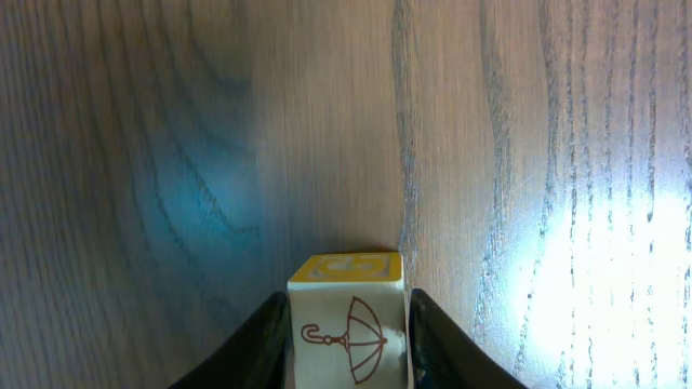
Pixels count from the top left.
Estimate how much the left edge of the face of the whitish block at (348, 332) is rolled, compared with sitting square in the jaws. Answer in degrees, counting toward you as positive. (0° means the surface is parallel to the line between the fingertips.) -4
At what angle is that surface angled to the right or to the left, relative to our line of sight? Left by 4°
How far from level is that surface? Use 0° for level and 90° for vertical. 7°
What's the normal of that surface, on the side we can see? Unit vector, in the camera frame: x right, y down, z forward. [-0.07, 0.00, -1.00]
